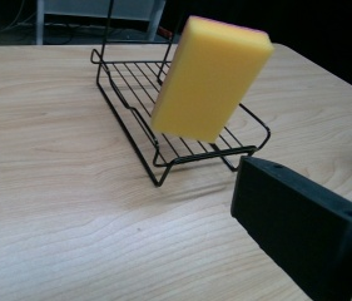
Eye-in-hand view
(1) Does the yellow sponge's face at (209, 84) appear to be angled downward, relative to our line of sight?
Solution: yep
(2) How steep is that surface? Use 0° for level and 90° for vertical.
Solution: 89°
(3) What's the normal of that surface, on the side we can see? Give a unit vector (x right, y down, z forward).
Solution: [0.02, 0.67, -0.75]
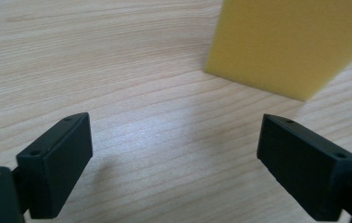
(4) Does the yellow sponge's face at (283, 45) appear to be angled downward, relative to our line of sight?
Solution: yep
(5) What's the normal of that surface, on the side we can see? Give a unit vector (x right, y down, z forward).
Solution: [-0.31, 0.80, -0.51]
